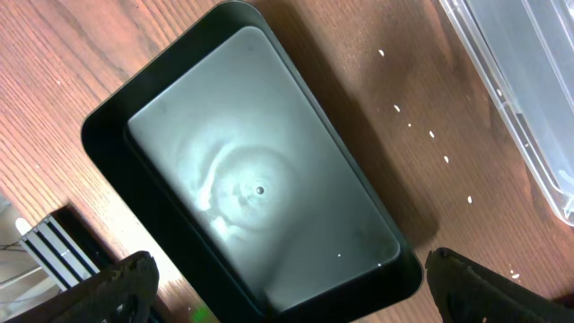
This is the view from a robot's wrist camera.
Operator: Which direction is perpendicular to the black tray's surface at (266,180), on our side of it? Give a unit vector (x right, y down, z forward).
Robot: [-0.15, 0.25, -0.96]
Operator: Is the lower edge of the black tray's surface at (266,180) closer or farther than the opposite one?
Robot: farther
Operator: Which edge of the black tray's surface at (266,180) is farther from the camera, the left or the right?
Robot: left
